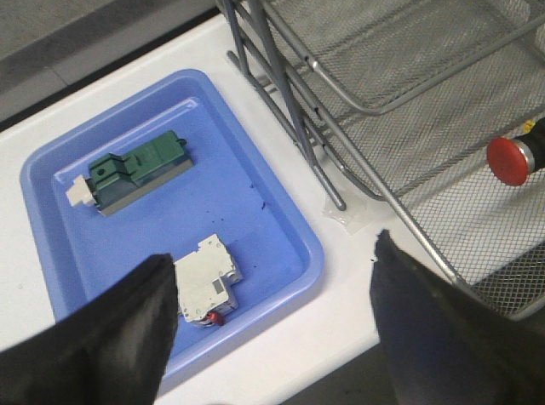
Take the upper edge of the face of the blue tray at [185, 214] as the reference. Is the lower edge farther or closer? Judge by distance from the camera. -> Closer.
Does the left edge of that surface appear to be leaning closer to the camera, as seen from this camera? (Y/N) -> N
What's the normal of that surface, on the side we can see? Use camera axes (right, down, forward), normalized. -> [-0.20, -0.42, -0.89]
